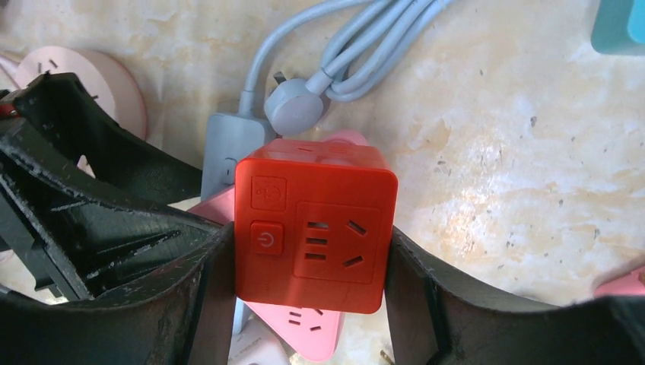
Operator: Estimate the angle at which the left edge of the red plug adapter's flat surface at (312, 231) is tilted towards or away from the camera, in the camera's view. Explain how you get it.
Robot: Normal (right, down, forward): (-0.05, 0.24, -0.97)
Result: away by 5°
